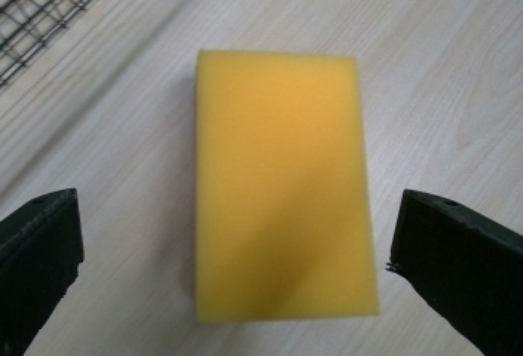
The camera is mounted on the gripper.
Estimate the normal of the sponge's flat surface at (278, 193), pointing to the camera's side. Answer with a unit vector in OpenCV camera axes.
x=0.25, y=-0.15, z=-0.96
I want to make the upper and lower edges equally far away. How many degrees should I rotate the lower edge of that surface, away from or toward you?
Turn it 6° away from me
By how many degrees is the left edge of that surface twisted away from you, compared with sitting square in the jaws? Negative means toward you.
-5
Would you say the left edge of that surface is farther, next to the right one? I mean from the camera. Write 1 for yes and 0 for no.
0
